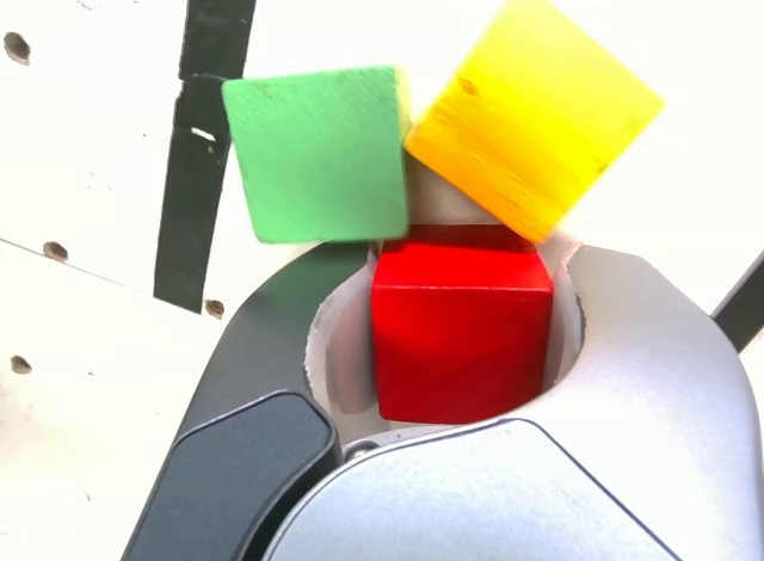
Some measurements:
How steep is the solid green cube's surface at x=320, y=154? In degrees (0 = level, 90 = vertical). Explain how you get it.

Normal (right, down, forward): [-0.11, 0.40, -0.91]
Up: [-0.12, 0.42, -0.90]
Result: 2°

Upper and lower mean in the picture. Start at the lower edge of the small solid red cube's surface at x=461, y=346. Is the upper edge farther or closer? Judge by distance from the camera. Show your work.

Normal (right, down, forward): [-0.10, 0.41, -0.91]
Result: Closer

